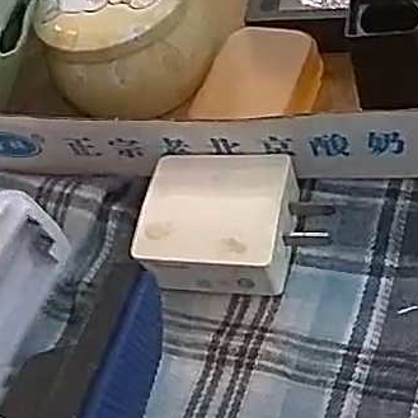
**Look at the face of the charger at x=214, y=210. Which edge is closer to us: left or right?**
Right.

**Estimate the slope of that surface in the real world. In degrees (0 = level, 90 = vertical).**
1°.

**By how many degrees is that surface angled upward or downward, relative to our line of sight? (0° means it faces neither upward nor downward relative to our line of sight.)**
36° up.

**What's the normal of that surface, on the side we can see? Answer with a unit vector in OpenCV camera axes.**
[-0.26, -0.57, -0.78]

